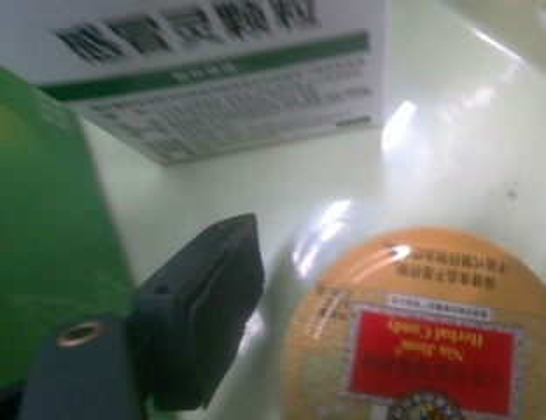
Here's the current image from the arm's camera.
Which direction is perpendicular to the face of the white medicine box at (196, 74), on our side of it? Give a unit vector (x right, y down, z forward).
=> [0.12, 0.95, -0.27]
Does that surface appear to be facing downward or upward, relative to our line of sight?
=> down
